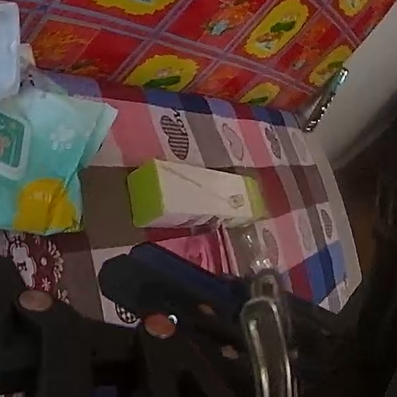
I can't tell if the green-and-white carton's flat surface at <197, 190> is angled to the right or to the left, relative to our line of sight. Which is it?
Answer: Right
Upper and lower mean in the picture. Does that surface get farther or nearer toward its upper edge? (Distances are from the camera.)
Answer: Farther
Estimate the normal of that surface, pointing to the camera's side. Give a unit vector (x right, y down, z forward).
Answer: (0.76, -0.34, -0.55)
